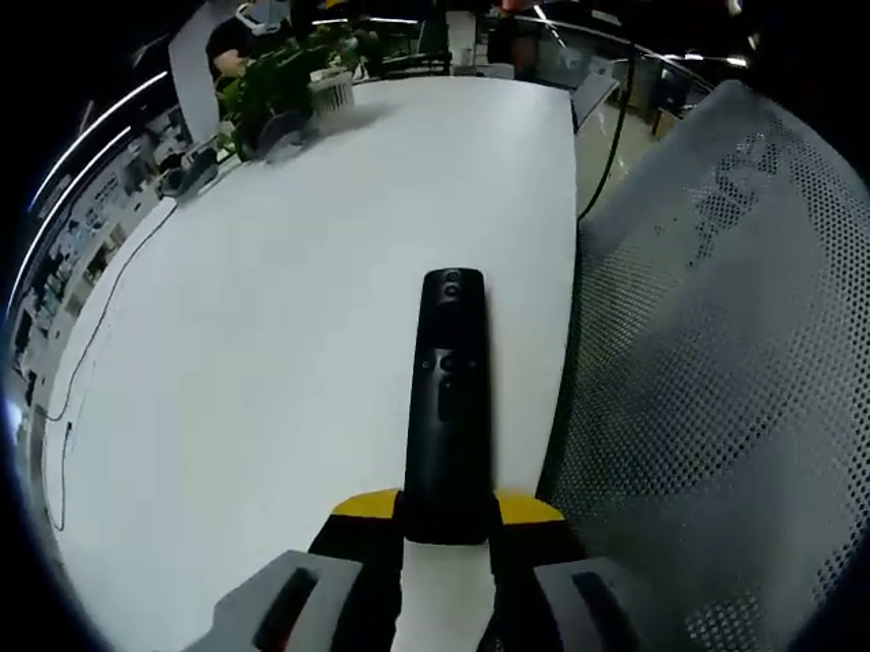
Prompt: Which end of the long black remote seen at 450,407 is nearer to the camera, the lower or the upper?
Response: lower

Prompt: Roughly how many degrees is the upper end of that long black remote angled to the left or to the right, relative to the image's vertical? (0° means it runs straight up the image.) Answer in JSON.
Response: {"direction": "right", "degrees": 2}

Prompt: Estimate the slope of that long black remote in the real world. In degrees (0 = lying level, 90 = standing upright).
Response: 3°

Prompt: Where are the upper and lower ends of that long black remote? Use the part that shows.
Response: 456,268 and 444,544

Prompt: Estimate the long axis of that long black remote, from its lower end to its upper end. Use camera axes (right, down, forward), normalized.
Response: [0.06, -0.86, 0.51]

